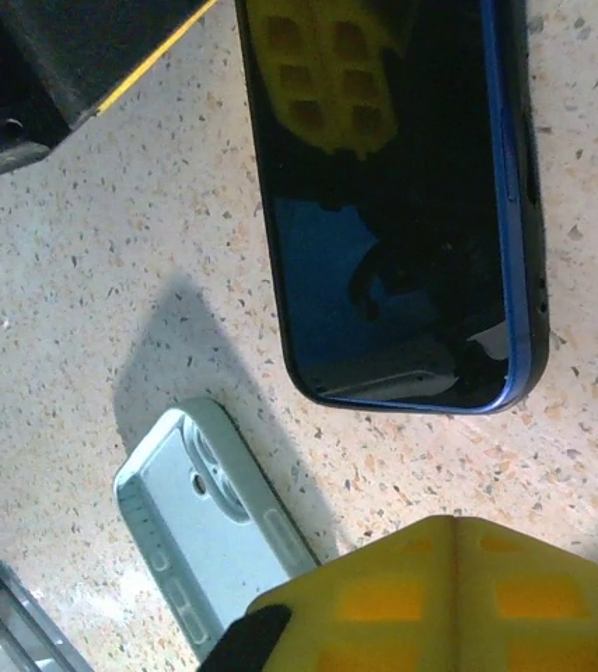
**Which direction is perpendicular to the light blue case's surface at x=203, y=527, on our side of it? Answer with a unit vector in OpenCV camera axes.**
[-0.71, 0.17, -0.69]

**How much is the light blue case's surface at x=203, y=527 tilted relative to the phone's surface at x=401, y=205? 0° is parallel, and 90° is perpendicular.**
1°

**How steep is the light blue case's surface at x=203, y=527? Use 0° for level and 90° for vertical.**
2°

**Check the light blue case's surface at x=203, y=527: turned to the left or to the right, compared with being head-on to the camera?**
left

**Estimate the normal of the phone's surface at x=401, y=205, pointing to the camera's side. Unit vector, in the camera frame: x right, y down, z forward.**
[-0.70, 0.16, -0.70]

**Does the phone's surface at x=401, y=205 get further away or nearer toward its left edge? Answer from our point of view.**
further away

